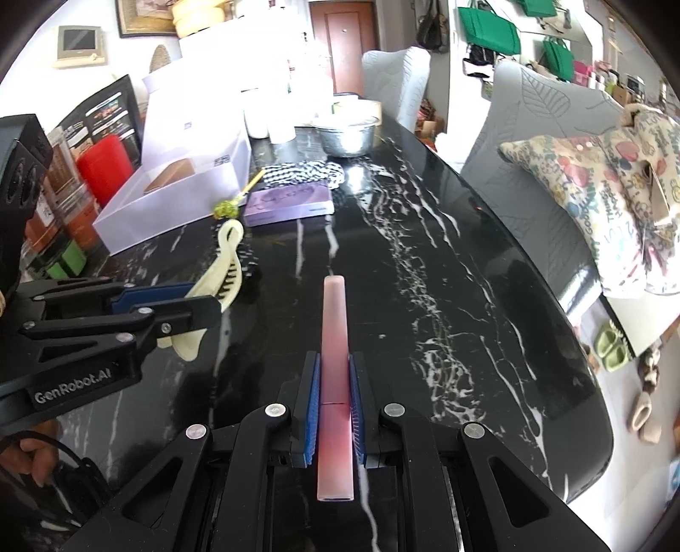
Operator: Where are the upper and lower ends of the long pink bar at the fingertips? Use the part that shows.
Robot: [334, 276] and [336, 500]
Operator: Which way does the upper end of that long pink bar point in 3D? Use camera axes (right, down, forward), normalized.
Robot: (-0.02, -0.67, 0.74)
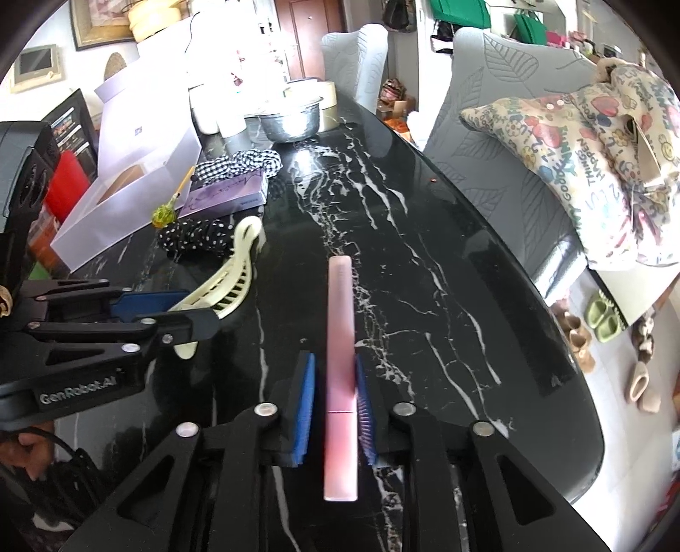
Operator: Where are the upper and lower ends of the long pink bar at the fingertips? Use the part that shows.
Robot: [339, 255] and [341, 501]
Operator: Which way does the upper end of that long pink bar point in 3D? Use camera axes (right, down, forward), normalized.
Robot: (-0.01, -0.78, 0.62)
